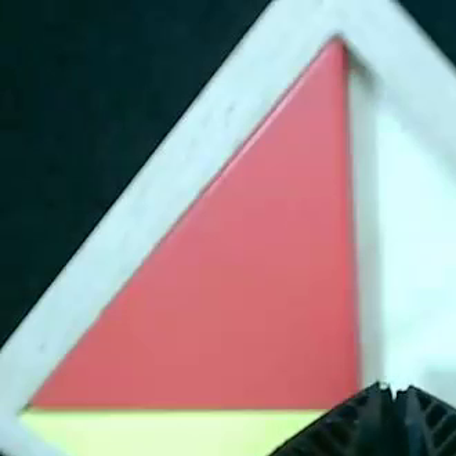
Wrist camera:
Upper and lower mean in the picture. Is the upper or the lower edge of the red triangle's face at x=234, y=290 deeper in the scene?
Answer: lower
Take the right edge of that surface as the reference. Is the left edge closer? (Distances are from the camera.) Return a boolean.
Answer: false
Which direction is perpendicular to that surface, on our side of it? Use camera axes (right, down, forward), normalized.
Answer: x=-0.29, y=0.28, z=-0.91
